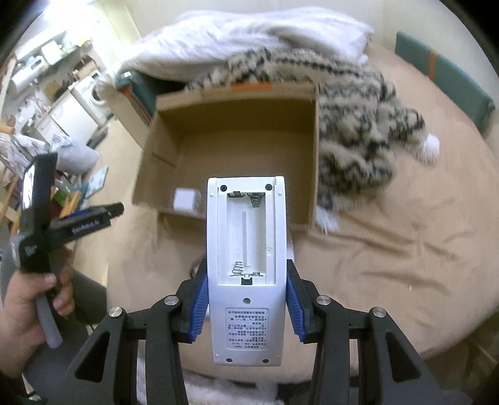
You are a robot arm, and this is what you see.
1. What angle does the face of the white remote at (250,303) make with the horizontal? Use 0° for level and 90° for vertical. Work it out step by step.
Normal (right, down, forward): x=-0.04, y=-0.21, z=-0.98
Up: x=-0.18, y=-0.48, z=-0.86
Result: 19 deg.
